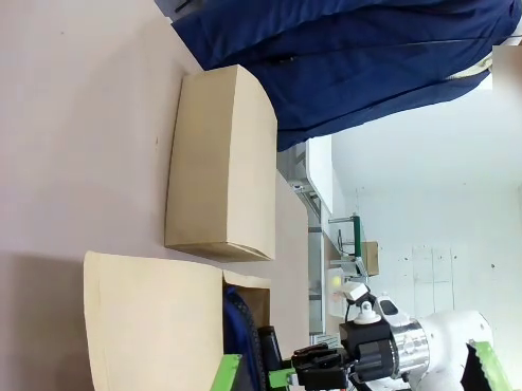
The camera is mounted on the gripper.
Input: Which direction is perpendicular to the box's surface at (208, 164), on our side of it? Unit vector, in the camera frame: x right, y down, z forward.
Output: x=-0.36, y=-0.26, z=-0.90
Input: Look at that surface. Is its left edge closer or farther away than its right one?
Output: Farther away
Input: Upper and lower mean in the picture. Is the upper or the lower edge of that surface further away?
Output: Upper
